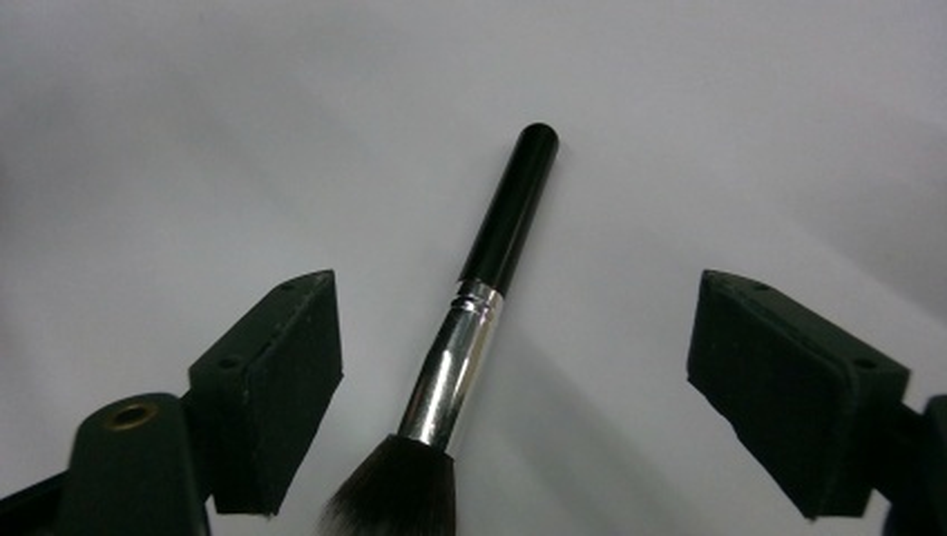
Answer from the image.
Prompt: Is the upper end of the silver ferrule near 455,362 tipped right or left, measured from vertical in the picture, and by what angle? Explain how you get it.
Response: Ends: upper 483,284; lower 424,445
Result: 20° right.

